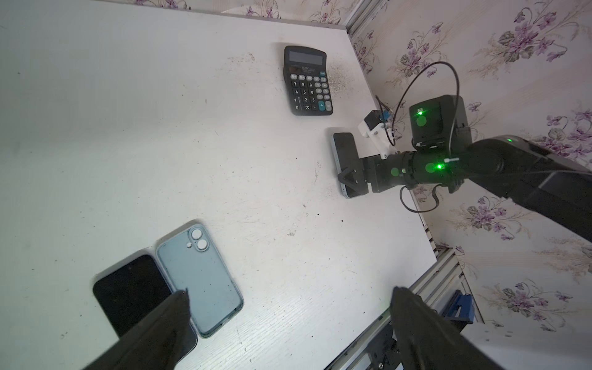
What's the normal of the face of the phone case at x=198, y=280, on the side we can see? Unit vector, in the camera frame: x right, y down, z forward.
(0.43, -0.22, -0.87)
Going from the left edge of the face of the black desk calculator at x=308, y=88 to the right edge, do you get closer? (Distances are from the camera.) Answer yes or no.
no
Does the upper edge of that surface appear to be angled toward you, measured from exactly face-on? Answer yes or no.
no
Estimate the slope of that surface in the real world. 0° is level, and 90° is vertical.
8°
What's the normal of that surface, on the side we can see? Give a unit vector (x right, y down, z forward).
(0.47, -0.10, -0.88)
